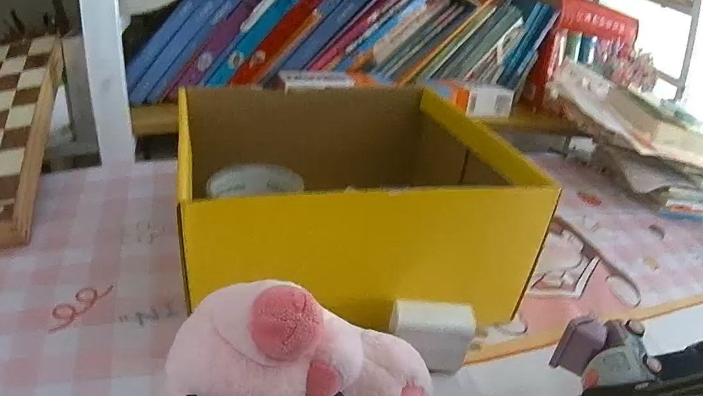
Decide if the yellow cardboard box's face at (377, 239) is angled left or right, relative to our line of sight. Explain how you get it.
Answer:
Normal (right, down, forward): (0.30, 0.49, -0.82)
Result: right
